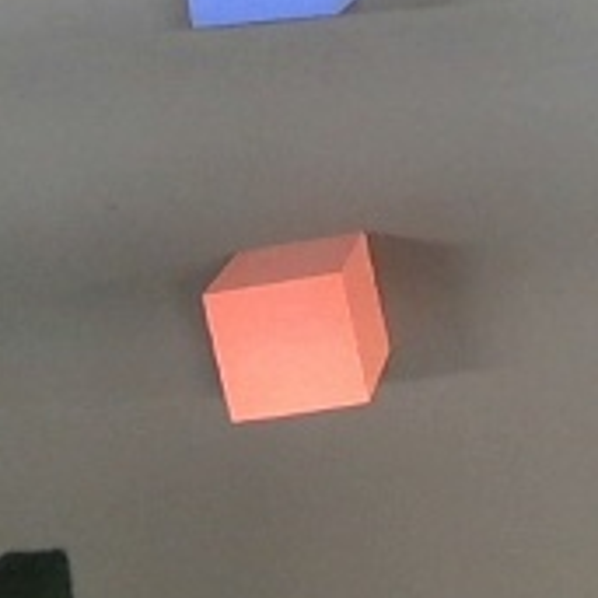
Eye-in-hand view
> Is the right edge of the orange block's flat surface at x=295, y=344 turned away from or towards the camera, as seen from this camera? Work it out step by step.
Normal (right, down, forward): x=-0.22, y=0.34, z=-0.91
Result: Towards.
